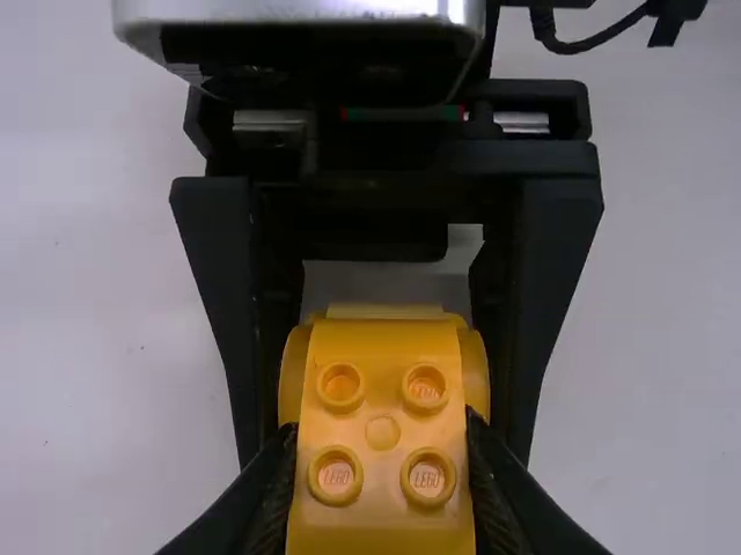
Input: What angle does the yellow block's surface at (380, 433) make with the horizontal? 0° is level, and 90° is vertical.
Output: 1°.
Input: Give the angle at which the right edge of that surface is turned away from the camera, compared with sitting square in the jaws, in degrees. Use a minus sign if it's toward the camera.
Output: 0
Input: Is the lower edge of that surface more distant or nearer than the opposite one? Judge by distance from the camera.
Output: Nearer.
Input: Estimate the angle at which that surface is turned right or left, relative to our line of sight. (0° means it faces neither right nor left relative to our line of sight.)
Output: 1° left.
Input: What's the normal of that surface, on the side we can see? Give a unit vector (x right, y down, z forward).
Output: x=-0.03, y=-0.53, z=-0.85
